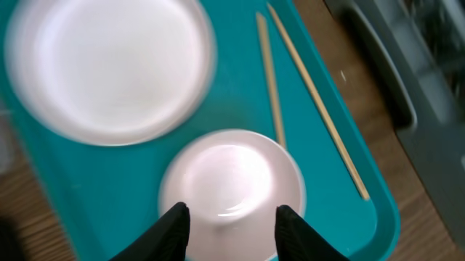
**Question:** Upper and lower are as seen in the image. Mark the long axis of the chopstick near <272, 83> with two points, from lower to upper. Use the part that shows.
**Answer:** <282, 148> and <260, 12>

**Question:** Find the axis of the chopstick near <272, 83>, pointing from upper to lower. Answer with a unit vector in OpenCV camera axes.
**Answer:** [0.15, 0.99, -0.06]

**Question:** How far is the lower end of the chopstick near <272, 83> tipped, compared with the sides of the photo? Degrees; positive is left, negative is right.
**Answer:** -9

